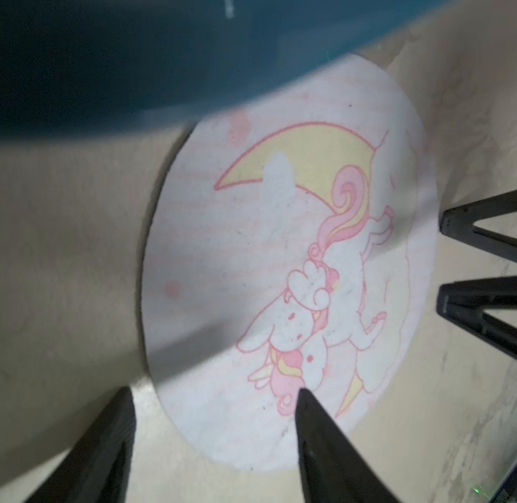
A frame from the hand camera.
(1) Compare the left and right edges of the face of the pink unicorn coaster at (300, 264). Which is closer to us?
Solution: Left
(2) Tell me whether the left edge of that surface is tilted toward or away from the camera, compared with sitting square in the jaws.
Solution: Toward
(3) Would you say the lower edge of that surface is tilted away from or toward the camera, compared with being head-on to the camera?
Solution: Away
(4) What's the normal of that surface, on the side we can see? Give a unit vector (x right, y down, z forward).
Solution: (0.56, 0.20, -0.81)
